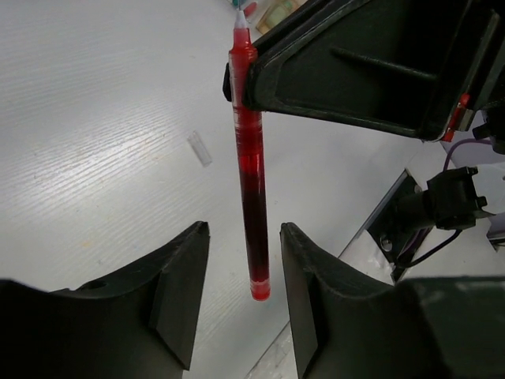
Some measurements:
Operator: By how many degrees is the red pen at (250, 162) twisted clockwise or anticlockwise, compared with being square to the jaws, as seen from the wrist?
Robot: Anticlockwise by 4 degrees
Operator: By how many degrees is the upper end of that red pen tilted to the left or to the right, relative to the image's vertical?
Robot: Left by 5 degrees
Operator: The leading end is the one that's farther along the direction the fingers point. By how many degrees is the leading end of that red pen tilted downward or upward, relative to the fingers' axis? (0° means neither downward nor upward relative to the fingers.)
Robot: Up by 66 degrees
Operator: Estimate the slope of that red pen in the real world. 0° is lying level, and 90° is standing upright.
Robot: 35 degrees
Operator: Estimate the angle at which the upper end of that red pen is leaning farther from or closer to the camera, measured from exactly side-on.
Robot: Closer by 26 degrees
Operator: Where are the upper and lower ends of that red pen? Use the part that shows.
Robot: (236, 10) and (262, 300)
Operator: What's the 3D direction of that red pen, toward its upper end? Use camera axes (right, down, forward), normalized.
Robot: [-0.08, -0.89, -0.44]
